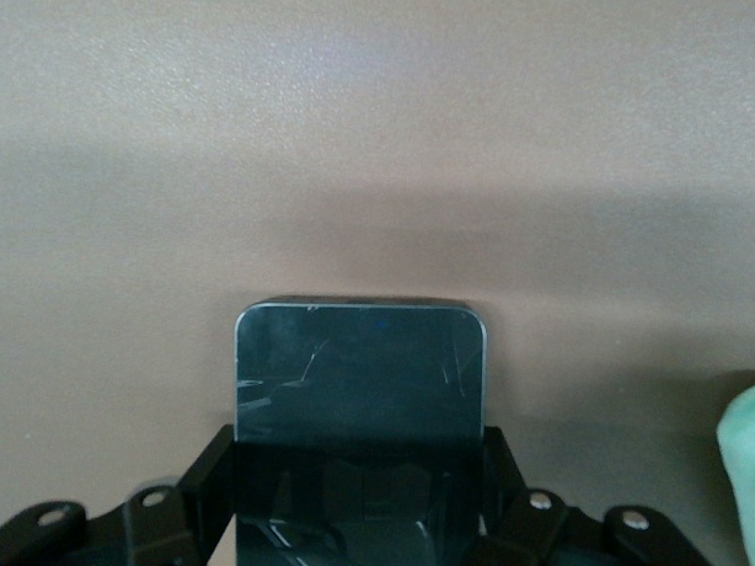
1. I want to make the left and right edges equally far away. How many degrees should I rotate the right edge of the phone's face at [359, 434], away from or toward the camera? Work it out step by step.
Normal (right, down, forward): (-0.03, 0.06, -1.00)
Result: Turn it away from the camera by 4 degrees
